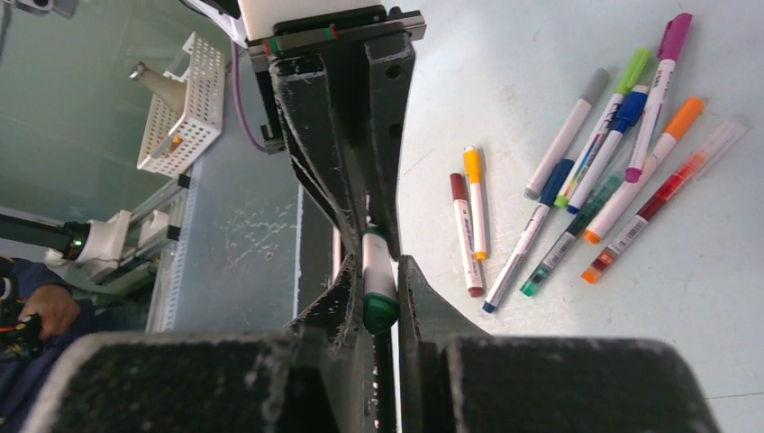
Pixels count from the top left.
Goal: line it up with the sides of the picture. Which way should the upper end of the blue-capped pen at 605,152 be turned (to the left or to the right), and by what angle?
turn it 30° to the left
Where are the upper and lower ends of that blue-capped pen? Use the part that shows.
644,85 and 570,212
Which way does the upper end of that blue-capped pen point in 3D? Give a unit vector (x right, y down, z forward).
x=0.47, y=-0.88, z=-0.09
